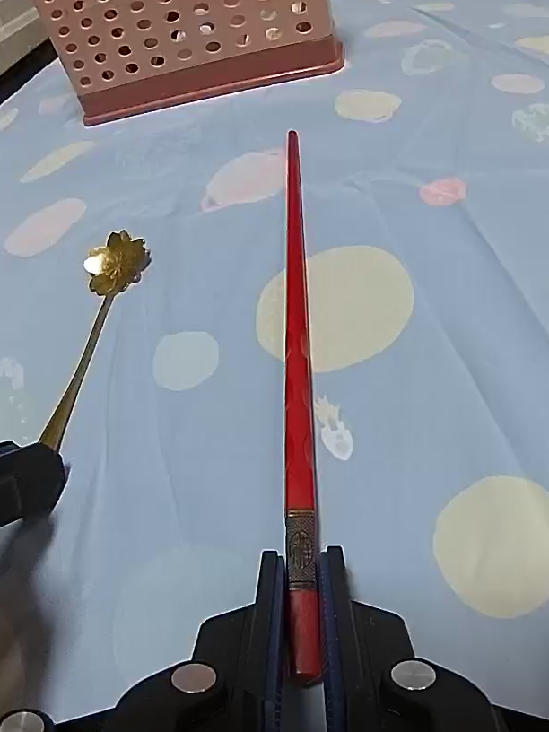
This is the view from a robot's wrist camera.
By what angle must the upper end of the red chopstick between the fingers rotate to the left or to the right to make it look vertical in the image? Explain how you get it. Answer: Ends: upper (292, 131); lower (304, 682)
Result: turn it right by 1°
